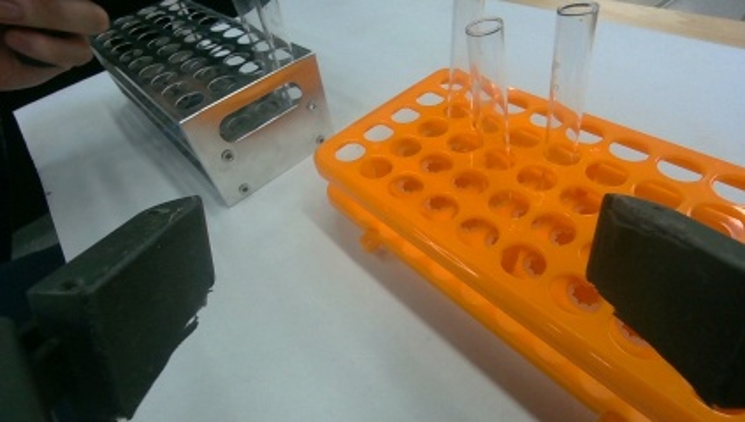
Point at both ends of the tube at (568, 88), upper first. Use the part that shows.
(579, 3) and (559, 164)
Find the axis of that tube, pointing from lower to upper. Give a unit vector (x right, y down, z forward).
x=-0.26, y=-0.65, z=-0.72
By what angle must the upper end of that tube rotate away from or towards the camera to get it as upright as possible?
turn it away from the camera by 3°
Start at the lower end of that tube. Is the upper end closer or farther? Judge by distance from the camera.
closer
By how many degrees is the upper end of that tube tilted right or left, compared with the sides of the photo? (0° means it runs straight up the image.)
right by 7°
